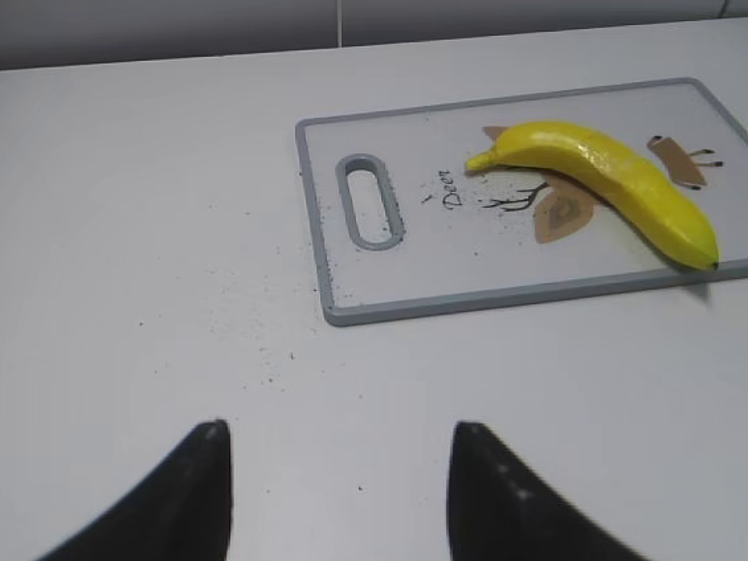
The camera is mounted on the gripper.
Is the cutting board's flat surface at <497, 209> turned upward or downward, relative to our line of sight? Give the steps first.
Normal (right, down, forward): [0.01, -0.66, -0.75]
Result: upward

